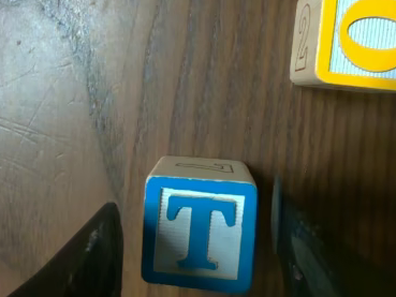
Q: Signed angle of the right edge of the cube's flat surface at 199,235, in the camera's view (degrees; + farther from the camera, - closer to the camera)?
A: 0
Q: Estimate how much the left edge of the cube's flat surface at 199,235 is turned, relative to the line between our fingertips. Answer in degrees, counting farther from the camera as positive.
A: 1
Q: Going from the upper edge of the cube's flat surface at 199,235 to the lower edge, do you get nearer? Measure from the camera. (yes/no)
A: no
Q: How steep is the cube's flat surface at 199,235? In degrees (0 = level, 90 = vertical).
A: 3°
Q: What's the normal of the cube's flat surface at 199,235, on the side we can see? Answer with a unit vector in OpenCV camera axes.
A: (0.00, 0.11, -0.99)
